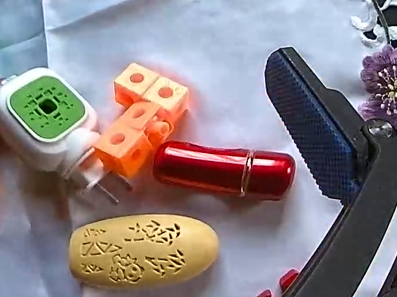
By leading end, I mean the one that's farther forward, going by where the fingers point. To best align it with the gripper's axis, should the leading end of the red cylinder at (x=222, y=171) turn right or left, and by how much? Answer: Turn it 61 degrees right
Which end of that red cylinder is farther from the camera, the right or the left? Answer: Left
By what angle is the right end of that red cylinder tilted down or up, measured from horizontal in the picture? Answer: 7 degrees down
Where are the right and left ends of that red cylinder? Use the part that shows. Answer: (x=292, y=177) and (x=152, y=160)
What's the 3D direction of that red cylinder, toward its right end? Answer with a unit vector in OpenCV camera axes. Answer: x=0.96, y=0.17, z=-0.24
